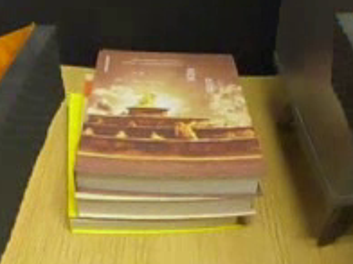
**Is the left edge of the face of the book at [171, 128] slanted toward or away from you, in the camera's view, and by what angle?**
7° toward me

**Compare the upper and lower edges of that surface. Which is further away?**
The upper edge

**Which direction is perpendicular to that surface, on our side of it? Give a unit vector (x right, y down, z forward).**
[0.08, -0.77, -0.64]

